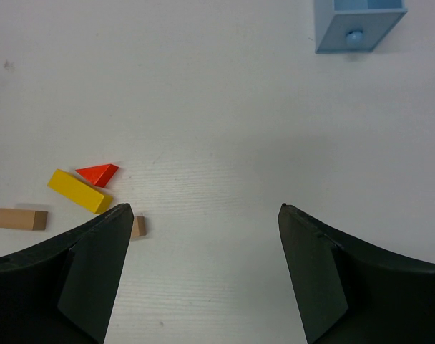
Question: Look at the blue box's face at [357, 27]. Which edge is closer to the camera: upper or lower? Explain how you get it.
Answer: Normal (right, down, forward): (-0.02, 0.98, -0.17)
Result: Upper

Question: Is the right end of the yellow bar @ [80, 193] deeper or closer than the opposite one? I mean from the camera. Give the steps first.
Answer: Ends: right [107, 208]; left [51, 176]
Axis, left to right (right, down, forward): (0.89, 0.45, -0.12)
Result: Closer

